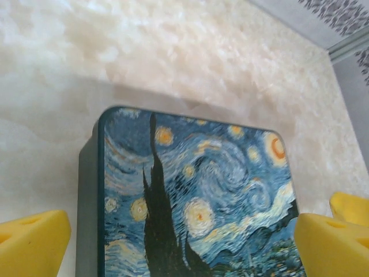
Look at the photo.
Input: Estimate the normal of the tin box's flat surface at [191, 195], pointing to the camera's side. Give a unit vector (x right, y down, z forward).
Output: [0.56, -0.29, -0.78]
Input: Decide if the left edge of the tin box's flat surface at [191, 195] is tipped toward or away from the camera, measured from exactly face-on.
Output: toward
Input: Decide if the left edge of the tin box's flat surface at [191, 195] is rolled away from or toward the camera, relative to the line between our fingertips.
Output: toward
